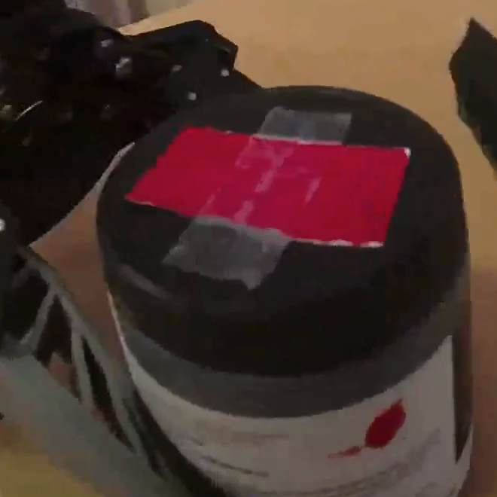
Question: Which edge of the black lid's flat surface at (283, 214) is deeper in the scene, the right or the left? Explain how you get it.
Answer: Normal (right, down, forward): (-0.15, -0.72, -0.68)
Result: left

